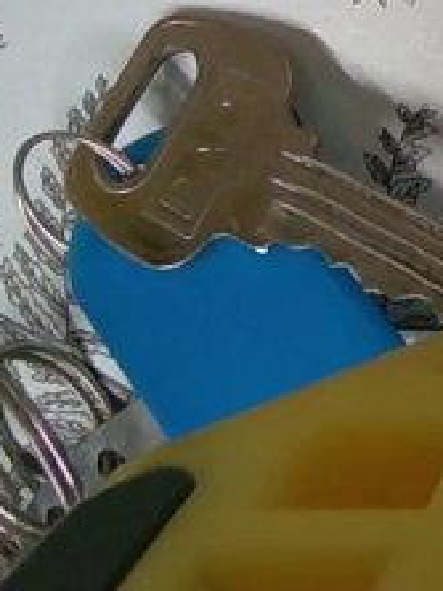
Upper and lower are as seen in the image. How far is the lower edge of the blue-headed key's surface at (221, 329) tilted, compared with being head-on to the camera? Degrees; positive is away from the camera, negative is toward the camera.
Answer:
8
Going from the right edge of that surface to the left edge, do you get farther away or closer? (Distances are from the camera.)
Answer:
Farther away.
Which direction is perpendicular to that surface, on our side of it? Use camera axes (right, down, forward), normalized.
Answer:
[-0.51, 0.09, -0.85]
